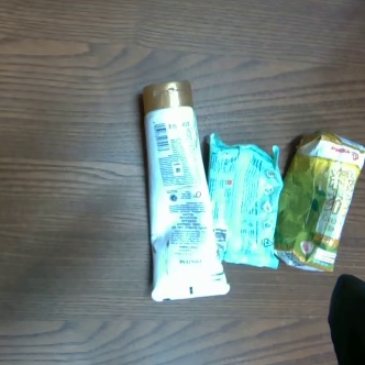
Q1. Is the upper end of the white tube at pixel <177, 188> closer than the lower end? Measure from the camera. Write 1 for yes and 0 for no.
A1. 1

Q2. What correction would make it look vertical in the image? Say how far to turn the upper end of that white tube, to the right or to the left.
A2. turn it 5 deg to the right

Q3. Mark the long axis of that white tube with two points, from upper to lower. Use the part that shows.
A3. <168, 82> and <187, 298>

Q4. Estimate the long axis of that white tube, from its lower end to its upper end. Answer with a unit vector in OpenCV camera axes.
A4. (-0.09, -0.99, -0.14)

